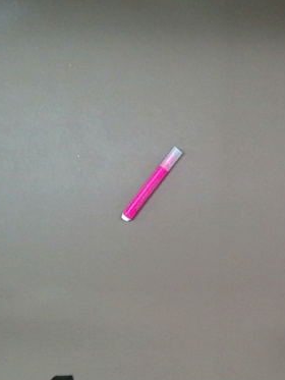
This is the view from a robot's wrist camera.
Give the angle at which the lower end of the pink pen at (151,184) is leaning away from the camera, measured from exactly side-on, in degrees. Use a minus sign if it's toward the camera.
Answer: 3
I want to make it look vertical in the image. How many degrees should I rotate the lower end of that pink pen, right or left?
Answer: turn it 38 deg right
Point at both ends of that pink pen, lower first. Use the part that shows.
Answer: (123,220) and (178,148)
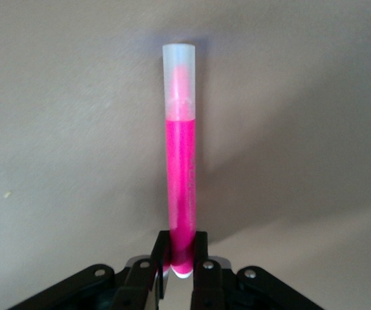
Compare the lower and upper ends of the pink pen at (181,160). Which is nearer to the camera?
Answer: upper
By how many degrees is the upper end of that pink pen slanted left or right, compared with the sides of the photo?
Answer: 1 deg left
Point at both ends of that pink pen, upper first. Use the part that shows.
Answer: (178,44) and (184,277)
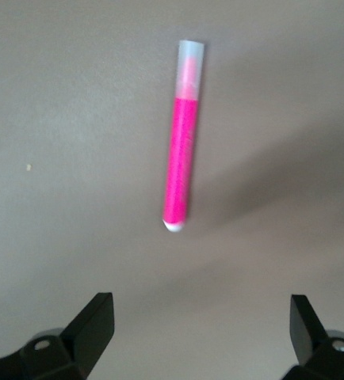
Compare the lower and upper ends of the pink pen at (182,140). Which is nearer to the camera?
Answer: upper
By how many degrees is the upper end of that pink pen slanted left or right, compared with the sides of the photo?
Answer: 6 deg right
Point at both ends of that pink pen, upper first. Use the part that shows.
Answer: (193,41) and (172,231)
